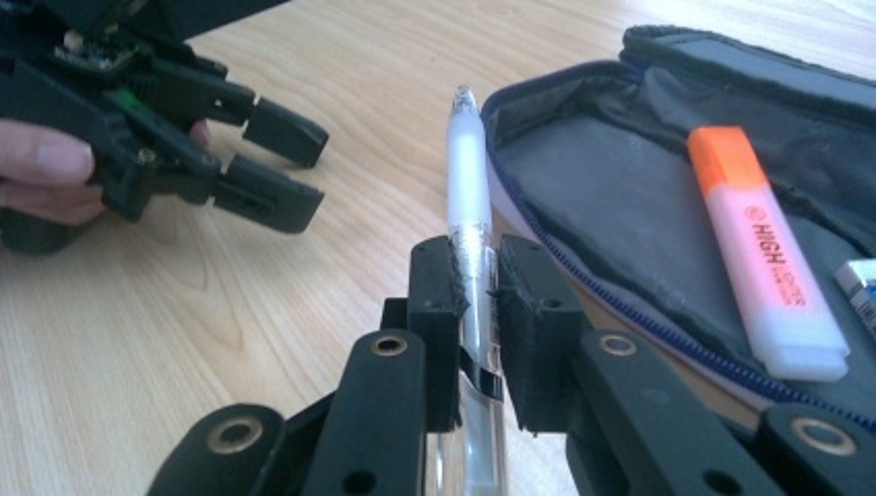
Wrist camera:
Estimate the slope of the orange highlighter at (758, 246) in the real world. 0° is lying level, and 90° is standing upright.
2 deg
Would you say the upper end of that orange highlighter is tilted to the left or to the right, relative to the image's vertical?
to the left
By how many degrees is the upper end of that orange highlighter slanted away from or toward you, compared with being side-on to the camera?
36 deg away from me
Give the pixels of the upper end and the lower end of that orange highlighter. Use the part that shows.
(708, 124) and (813, 383)
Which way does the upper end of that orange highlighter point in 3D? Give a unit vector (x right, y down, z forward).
[0.11, -0.79, 0.60]
